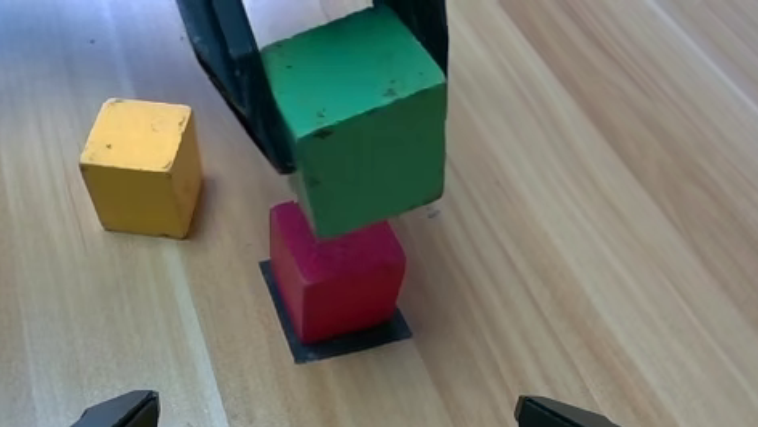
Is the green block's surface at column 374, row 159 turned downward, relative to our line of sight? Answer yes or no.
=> Yes.
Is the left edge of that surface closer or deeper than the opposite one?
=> Closer.
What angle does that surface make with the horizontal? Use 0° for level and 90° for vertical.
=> 85°.
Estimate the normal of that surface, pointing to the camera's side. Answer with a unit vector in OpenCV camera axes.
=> (0.34, 0.65, -0.68)
